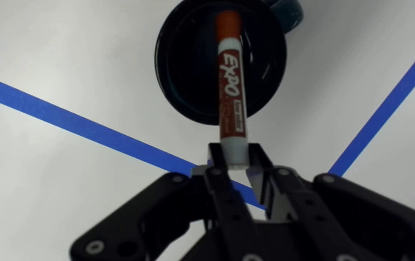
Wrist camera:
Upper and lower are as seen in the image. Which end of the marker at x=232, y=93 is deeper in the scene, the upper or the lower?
upper
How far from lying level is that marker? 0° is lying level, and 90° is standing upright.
45 degrees
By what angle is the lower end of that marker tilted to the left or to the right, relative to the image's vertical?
right by 3 degrees
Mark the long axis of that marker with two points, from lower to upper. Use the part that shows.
x=236, y=169 and x=228, y=10
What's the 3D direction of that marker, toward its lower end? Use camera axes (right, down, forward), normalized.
x=0.01, y=0.93, z=-0.36
